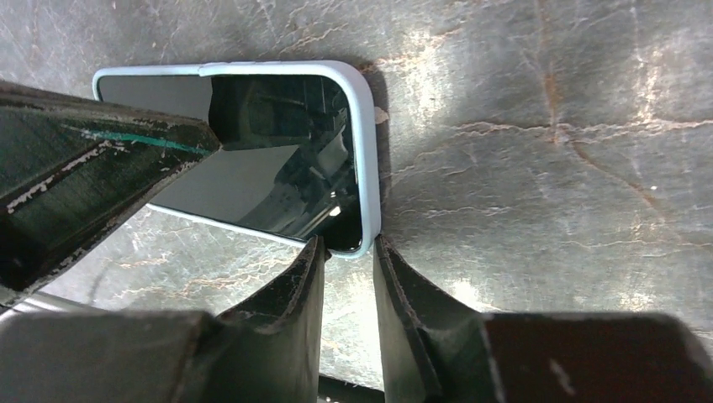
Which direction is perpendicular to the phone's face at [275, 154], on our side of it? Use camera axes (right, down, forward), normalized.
(-0.46, 0.44, -0.77)
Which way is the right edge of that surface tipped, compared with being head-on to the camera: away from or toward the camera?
toward
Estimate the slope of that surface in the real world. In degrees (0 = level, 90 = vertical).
1°
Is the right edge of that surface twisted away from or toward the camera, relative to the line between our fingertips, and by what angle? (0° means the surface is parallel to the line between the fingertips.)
toward by 28°
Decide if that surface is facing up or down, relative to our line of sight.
down
